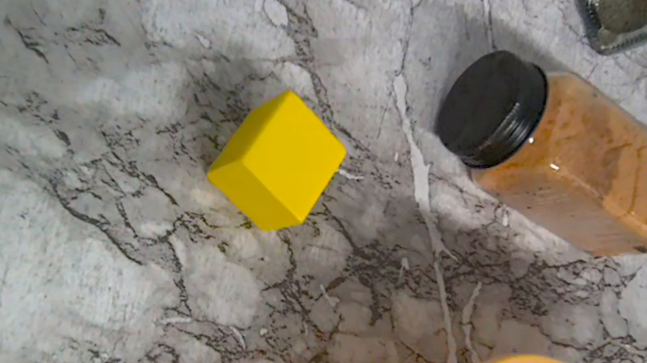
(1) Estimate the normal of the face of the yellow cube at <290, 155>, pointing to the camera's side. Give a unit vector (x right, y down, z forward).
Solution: (0.54, -0.09, -0.84)
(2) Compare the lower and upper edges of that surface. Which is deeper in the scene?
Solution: Upper
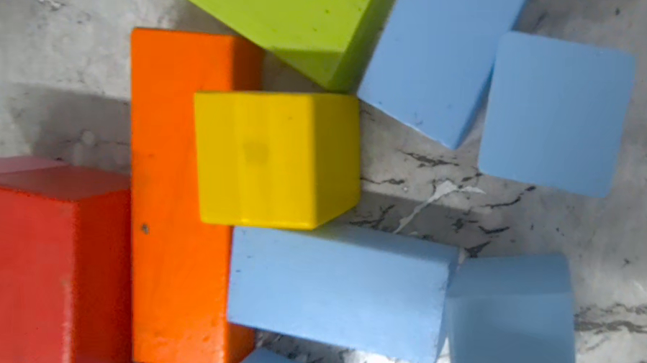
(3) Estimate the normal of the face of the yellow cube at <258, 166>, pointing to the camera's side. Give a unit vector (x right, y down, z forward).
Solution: (-0.40, 0.14, -0.91)
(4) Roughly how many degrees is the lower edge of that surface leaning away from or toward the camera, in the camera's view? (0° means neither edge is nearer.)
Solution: Away by 7°
